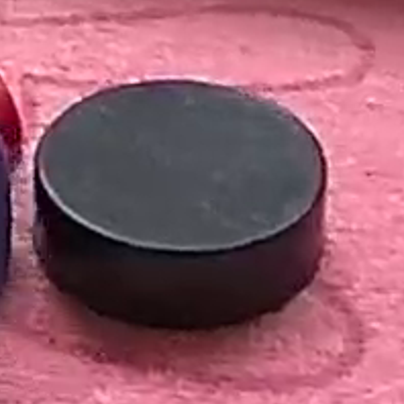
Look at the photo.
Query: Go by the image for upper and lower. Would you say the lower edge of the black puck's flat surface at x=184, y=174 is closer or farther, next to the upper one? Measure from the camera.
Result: Closer
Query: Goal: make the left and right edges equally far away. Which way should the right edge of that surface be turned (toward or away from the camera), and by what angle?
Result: Turn it 6° toward the camera
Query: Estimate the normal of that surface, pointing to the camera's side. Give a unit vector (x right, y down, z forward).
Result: (0.07, -0.76, -0.65)
